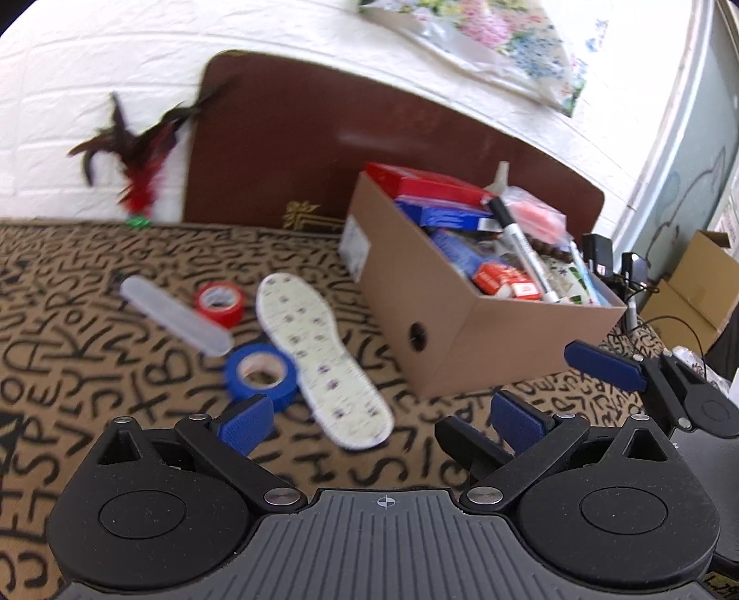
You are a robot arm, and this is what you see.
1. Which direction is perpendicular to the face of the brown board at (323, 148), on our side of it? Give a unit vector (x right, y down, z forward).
x=0.30, y=0.57, z=-0.76
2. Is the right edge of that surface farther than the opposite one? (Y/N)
Y
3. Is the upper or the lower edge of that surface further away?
The lower edge
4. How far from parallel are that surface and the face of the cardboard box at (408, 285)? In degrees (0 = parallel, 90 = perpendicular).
86°
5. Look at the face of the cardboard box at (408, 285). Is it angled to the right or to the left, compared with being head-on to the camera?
To the left
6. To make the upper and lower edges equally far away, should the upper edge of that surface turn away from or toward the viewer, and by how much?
Turn it 3° toward the viewer
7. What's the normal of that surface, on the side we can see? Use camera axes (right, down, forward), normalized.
x=-0.90, y=-0.01, z=-0.44
